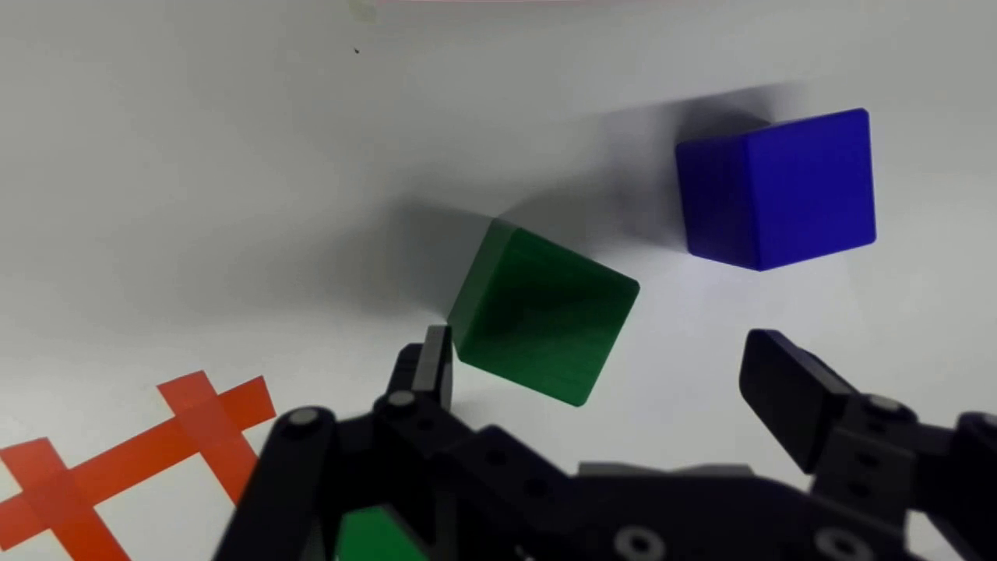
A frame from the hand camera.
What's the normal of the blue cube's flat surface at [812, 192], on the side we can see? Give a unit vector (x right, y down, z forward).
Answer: x=0.16, y=0.18, z=-0.97
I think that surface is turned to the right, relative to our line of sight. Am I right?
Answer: yep
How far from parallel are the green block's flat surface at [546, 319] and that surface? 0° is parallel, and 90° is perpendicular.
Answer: 1 degree
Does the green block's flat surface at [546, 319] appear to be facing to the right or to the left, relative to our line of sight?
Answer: right
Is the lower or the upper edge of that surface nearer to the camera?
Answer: upper
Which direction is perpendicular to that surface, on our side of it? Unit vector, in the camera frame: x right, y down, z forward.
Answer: x=0.16, y=0.16, z=-0.97
